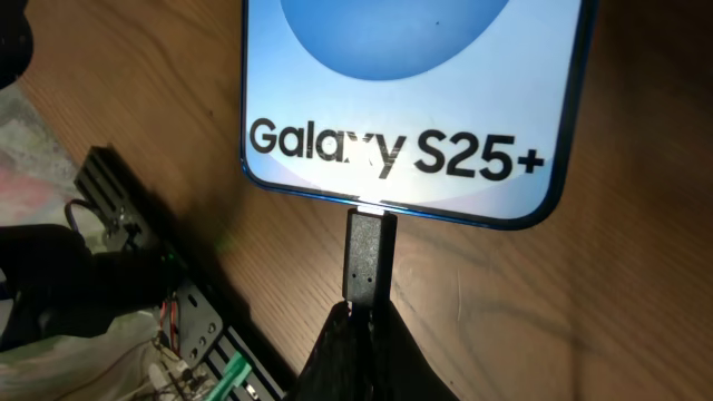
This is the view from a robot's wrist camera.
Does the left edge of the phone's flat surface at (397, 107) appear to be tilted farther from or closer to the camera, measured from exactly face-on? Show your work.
Normal (right, down, forward): [-0.36, 0.19, -0.91]
Result: farther from the camera
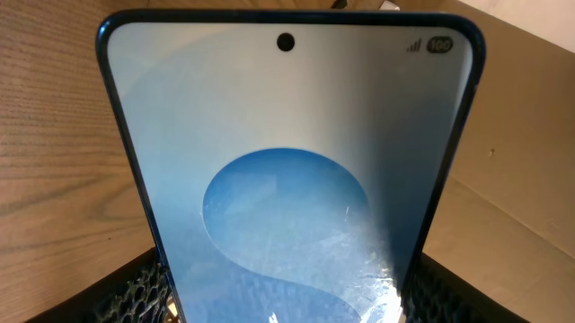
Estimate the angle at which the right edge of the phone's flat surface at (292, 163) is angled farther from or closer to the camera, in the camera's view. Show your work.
Normal (right, down, forward): [-0.06, 0.43, -0.90]
Result: 3 degrees closer to the camera
